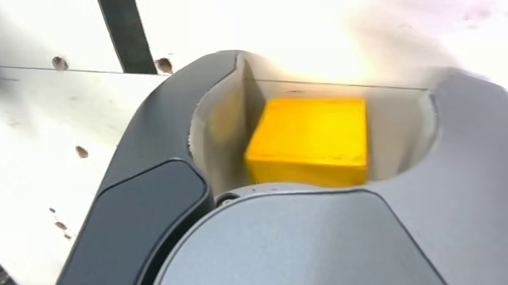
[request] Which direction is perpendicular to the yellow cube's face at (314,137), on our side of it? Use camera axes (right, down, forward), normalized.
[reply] x=-0.15, y=-0.70, z=-0.69
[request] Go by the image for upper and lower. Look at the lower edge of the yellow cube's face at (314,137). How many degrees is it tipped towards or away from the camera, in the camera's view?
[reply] 46 degrees towards the camera
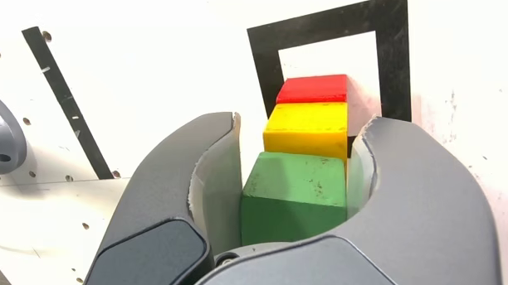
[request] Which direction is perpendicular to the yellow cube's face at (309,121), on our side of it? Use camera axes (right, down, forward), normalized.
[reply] x=-0.10, y=-0.91, z=-0.41
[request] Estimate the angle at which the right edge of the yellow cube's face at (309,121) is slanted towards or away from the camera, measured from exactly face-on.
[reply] 5 degrees towards the camera
